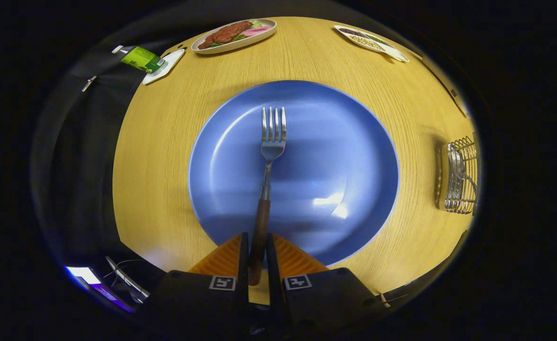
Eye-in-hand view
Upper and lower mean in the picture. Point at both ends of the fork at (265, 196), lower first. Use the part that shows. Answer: (251, 285) and (277, 106)
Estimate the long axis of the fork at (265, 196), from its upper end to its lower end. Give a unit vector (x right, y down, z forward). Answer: (-0.10, 0.95, -0.28)
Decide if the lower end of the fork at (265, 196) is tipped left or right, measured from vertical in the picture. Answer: left
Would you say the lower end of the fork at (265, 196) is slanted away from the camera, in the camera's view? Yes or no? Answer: no
